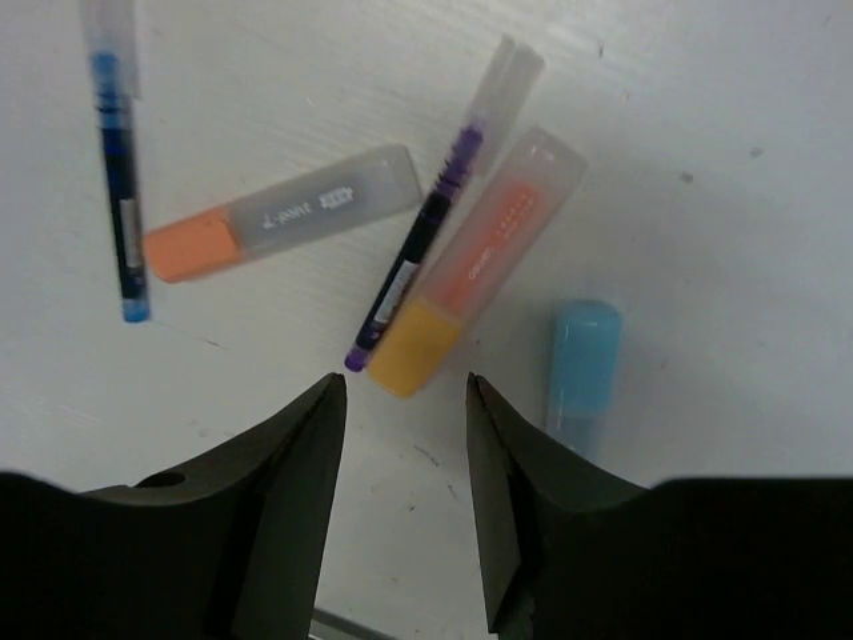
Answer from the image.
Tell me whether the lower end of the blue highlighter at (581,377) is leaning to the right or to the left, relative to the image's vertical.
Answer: left
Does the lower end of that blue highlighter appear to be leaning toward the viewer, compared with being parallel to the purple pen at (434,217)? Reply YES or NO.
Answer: NO
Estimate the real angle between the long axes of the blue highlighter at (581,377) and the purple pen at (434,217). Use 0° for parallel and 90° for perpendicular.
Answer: 28 degrees
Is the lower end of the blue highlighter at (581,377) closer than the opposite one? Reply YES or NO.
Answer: NO
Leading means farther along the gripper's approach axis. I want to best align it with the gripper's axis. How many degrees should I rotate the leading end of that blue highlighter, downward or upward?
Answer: turn it down by 66 degrees
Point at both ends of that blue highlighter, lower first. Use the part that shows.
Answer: (568,455) and (593,300)
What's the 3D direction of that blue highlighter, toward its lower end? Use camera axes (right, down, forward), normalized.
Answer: x=-0.01, y=0.90, z=0.43
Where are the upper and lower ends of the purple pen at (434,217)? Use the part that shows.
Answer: (529,47) and (350,369)
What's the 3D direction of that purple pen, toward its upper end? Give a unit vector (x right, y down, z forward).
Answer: x=0.47, y=-0.79, z=-0.39
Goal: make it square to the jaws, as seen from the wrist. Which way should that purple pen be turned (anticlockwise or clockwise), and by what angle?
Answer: turn it anticlockwise by 30 degrees
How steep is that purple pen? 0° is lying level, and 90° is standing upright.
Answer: 4 degrees
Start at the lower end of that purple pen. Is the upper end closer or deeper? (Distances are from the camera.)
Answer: closer
